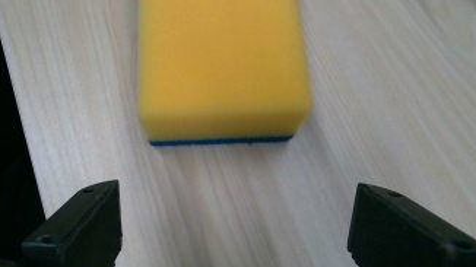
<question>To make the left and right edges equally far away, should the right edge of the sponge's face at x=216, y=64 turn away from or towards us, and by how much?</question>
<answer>turn it towards us by 3°</answer>
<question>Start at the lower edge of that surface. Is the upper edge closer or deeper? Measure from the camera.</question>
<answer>deeper</answer>
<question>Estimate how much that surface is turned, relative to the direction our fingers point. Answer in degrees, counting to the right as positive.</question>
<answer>0</answer>
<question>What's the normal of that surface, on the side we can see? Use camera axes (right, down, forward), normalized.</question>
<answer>(0.11, -0.32, -0.94)</answer>
